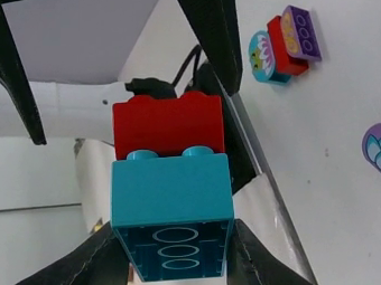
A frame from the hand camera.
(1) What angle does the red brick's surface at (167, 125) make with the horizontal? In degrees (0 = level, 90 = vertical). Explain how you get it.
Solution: Normal (right, down, forward): x=-0.01, y=0.00, z=-1.00
Up: x=-0.84, y=-0.04, z=-0.54
Result: 56°
